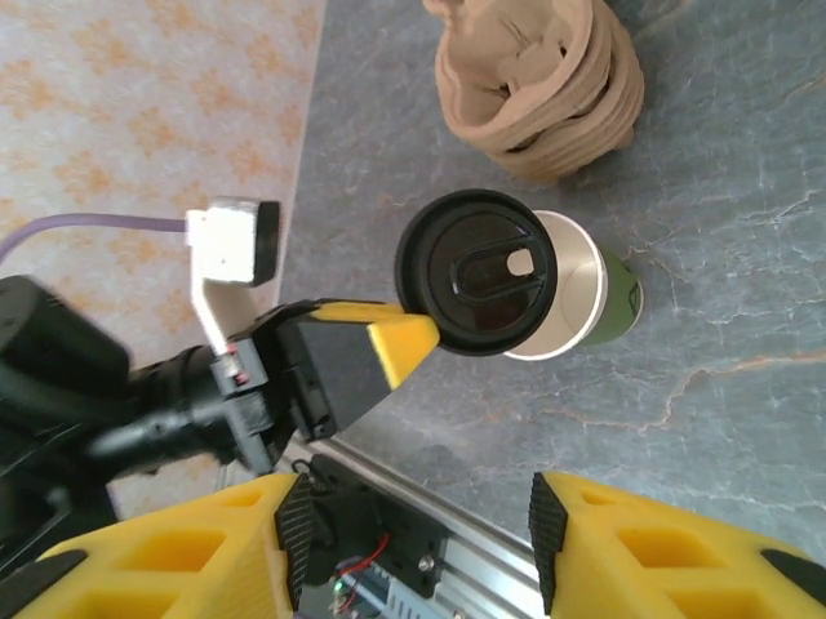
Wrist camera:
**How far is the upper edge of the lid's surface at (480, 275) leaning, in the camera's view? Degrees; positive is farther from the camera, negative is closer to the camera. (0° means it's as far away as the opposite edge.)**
3

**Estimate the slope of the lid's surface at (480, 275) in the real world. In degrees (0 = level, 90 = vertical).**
45 degrees

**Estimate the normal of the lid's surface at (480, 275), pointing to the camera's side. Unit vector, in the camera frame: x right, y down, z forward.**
[0.04, 0.01, -1.00]

